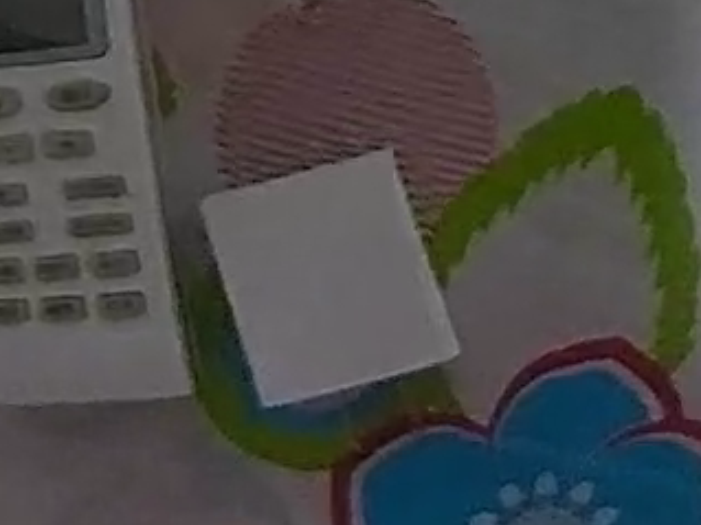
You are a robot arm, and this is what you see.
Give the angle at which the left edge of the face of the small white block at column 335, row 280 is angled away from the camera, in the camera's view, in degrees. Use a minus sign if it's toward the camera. 6
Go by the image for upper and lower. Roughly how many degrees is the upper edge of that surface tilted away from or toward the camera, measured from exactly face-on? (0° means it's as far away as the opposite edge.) 3° toward.
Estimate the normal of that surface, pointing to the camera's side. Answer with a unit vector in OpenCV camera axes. x=-0.09, y=0.04, z=-1.00
